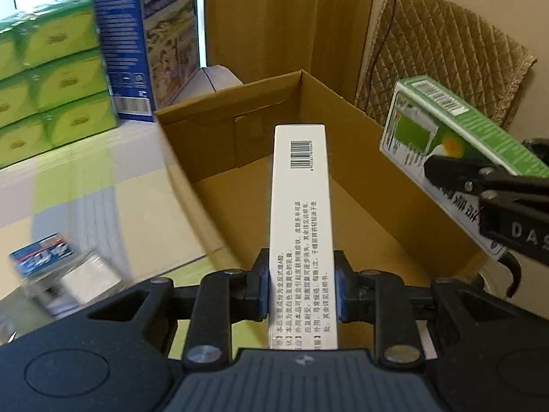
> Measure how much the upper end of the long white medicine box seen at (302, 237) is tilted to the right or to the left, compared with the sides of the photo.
2 deg left.
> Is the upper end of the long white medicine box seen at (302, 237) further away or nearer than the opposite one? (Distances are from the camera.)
Further away.
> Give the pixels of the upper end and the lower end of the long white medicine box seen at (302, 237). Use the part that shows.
(299, 124) and (306, 350)
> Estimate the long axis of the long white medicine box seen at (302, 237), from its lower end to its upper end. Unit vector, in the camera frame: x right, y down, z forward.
(0.02, -0.86, 0.52)
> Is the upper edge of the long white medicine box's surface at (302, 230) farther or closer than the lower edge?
Farther.
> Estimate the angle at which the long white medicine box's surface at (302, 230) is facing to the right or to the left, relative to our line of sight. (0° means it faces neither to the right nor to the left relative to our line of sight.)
1 deg left.
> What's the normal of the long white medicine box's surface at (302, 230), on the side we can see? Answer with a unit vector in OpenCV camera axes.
(-0.09, -0.52, -0.85)
